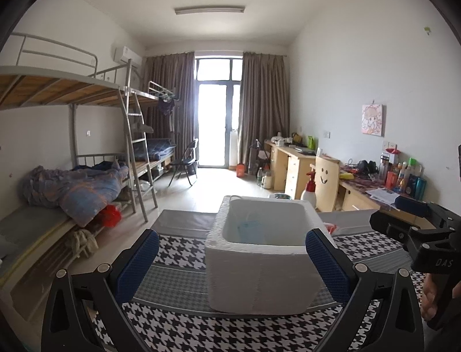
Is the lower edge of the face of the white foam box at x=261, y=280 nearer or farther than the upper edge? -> Farther
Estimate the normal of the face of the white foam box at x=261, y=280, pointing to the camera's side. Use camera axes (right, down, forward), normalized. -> [-0.11, 0.29, -0.95]
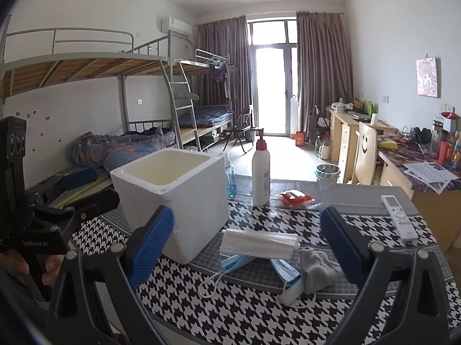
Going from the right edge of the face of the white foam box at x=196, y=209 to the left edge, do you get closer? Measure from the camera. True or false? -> True
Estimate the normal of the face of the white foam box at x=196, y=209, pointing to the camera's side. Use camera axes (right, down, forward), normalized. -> [0.87, 0.15, -0.47]
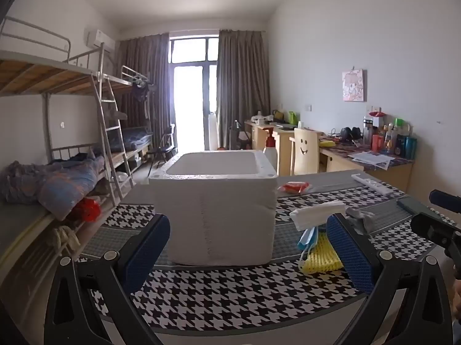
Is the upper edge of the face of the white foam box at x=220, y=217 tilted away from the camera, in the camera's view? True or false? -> False
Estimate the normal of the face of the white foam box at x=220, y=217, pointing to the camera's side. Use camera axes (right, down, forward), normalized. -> [-0.01, 0.33, -0.94]
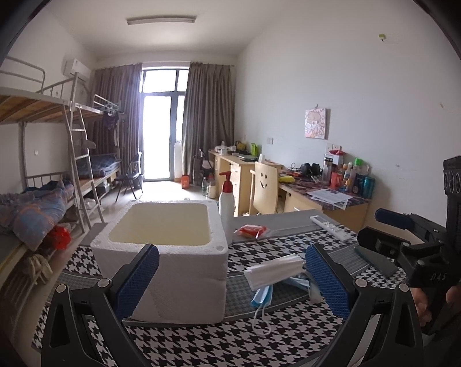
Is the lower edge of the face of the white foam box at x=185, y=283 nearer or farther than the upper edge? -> Farther
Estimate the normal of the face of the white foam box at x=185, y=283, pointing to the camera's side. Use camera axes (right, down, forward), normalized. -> [0.17, 0.26, -0.95]
